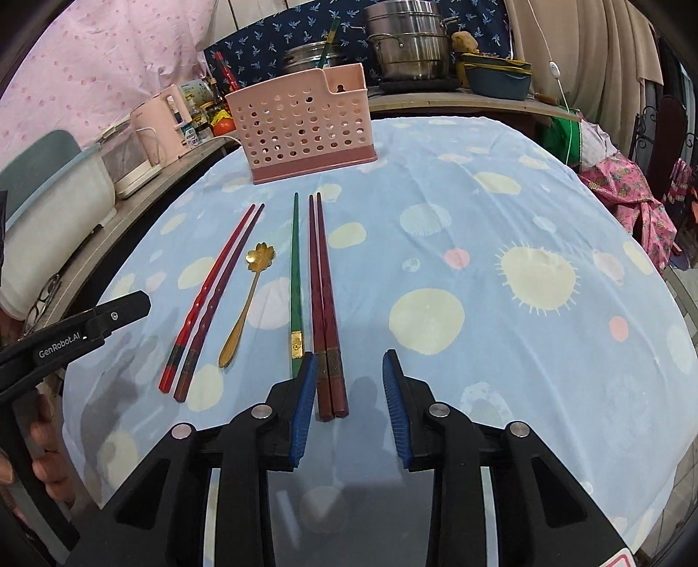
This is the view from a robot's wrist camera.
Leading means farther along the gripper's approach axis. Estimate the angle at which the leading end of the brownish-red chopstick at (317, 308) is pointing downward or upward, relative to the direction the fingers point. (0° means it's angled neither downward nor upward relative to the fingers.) Upward by 31°
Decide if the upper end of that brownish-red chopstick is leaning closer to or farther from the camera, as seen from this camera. Farther from the camera
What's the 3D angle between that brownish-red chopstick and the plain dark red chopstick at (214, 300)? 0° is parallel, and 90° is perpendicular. 10°
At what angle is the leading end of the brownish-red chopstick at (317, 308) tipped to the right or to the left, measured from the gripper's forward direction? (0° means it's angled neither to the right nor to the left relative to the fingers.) To the left by 9°
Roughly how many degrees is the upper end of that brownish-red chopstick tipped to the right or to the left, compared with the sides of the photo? To the left by 4°
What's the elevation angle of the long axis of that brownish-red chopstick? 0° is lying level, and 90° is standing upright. 1°
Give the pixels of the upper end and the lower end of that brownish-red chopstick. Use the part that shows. (311, 195) and (327, 421)
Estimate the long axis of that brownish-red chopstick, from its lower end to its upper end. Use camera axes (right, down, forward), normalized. (-0.13, -0.69, 0.71)
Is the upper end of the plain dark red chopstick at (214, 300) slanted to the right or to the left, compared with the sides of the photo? To the right
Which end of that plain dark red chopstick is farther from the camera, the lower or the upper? The upper end
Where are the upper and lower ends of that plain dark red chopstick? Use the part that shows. (263, 204) and (178, 401)
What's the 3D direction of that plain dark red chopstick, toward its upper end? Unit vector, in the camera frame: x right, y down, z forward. (0.04, -0.71, 0.70)
